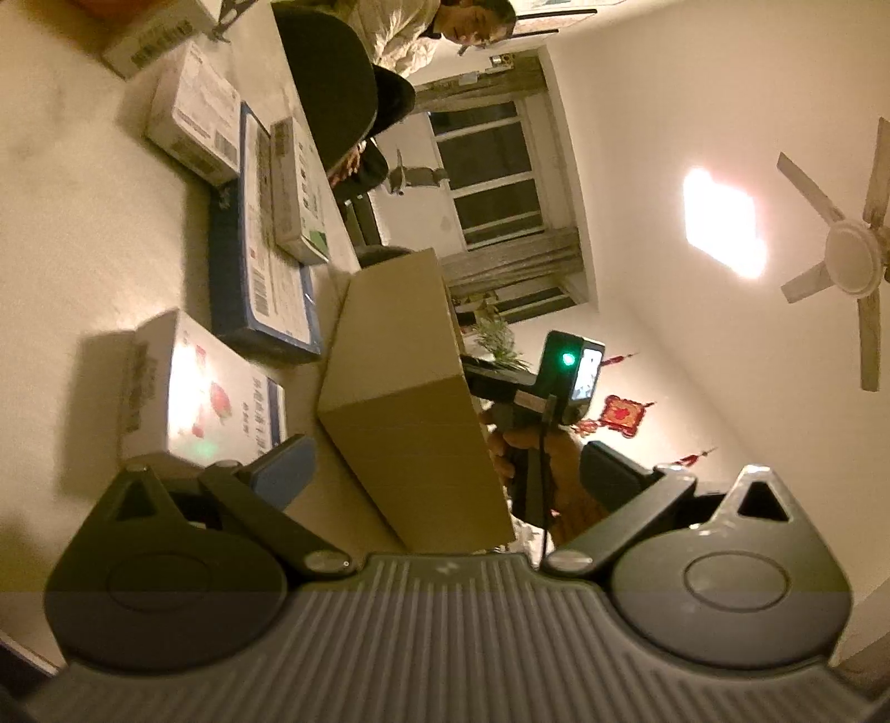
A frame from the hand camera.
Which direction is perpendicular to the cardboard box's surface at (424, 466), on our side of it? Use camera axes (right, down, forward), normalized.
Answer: (0.08, 0.55, -0.83)
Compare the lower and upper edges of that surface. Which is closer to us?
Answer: upper
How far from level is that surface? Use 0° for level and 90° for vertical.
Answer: 89 deg
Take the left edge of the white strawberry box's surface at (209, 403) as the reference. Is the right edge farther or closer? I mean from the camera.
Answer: farther
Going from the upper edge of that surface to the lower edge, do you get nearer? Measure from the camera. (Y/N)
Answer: Y
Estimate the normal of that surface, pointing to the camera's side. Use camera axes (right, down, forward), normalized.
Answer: (0.96, -0.28, -0.06)
